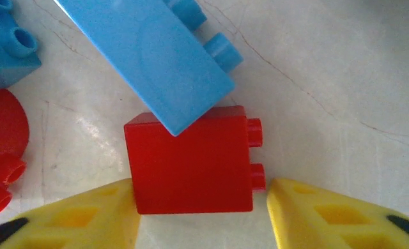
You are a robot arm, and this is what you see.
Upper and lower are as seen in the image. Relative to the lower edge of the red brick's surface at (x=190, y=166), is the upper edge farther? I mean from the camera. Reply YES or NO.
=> NO
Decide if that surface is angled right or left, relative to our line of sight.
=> left
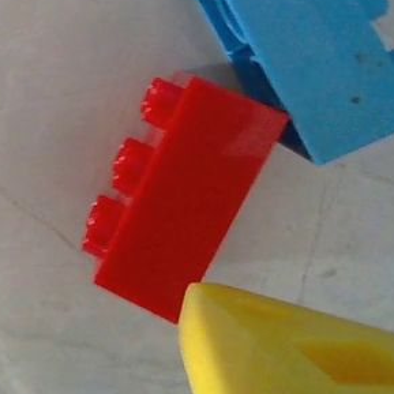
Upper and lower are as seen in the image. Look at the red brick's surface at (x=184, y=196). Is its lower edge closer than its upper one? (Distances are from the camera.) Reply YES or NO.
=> NO
